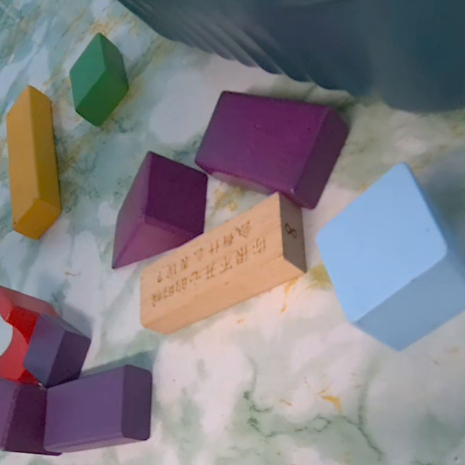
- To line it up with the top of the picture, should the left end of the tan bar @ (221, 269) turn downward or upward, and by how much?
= turn it upward by 27 degrees
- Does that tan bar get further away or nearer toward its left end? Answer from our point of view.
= further away
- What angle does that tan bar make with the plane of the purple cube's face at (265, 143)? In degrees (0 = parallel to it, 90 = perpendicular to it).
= 1 degree
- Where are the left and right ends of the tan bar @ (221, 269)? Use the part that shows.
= (136, 312) and (306, 226)
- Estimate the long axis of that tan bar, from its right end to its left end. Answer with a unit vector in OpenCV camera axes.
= (-0.77, 0.38, 0.52)
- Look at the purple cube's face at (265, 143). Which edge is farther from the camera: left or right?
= the left edge
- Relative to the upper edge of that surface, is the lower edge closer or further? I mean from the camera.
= closer
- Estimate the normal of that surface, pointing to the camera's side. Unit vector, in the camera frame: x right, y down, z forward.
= (-0.65, -0.38, -0.66)
